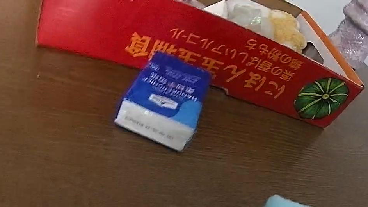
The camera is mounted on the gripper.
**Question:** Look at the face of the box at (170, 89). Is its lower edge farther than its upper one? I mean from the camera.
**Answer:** No

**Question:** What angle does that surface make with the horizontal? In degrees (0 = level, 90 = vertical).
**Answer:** 3°

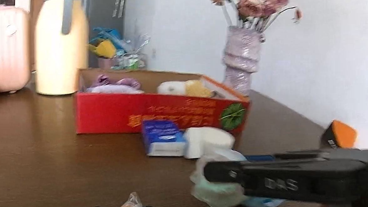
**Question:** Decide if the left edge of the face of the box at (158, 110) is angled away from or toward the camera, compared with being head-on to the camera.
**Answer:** Toward

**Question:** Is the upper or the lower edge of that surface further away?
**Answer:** Lower

